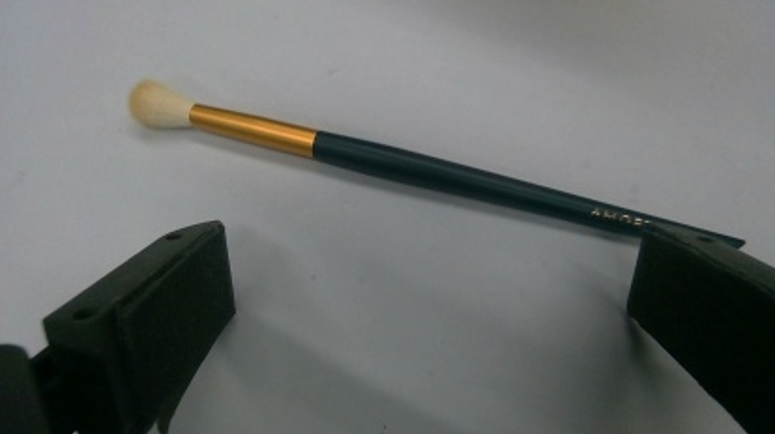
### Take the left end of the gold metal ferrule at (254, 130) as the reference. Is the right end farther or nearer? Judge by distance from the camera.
Nearer

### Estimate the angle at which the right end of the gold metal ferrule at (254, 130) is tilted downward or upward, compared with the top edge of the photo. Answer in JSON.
{"direction": "down", "degrees": 14}

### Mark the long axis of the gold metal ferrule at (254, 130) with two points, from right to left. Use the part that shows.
(314, 144) and (189, 114)

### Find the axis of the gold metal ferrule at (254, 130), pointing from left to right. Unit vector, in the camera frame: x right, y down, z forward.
(0.96, 0.25, -0.12)

